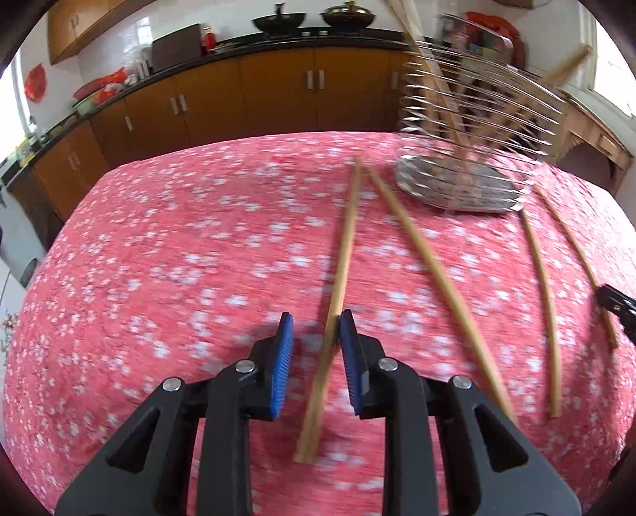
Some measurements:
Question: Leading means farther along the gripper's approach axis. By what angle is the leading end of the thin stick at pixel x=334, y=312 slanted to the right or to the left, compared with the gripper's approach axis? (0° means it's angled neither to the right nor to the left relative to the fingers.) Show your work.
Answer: Ends: upper x=359, y=158; lower x=302, y=463
Axis, lower to upper (right, down, forward): [0.20, -0.77, 0.61]
Fingers: [-0.01, -0.26, 0.96]
Result: Right by 14°

